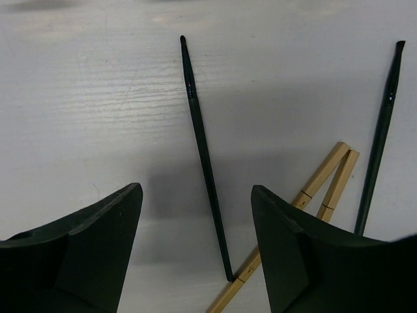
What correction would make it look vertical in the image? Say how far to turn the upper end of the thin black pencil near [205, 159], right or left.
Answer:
turn it 12° right
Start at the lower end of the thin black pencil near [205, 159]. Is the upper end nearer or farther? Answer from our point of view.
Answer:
nearer
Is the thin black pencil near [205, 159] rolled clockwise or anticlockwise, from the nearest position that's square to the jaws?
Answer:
anticlockwise
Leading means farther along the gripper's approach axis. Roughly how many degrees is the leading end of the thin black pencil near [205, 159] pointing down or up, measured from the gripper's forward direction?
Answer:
51° up
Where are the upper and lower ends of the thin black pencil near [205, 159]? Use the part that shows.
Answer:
[180, 36] and [230, 281]
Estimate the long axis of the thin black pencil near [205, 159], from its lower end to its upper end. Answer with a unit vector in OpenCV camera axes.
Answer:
(-0.19, -0.96, -0.18)
